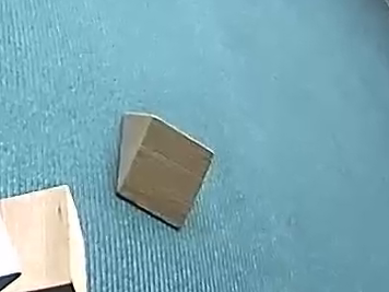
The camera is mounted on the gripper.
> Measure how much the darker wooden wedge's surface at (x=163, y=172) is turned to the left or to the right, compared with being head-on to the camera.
Right by 27 degrees
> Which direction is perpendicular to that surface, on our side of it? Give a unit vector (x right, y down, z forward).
x=0.49, y=0.06, z=-0.87
